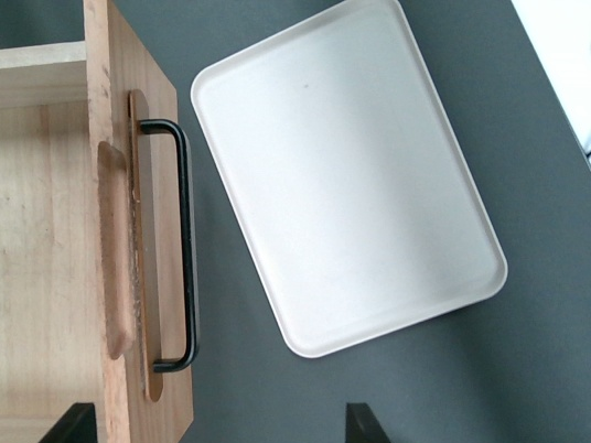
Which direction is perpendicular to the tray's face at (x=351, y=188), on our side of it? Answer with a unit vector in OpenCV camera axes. [-0.04, -0.08, -1.00]
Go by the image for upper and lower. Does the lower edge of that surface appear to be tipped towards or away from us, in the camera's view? towards
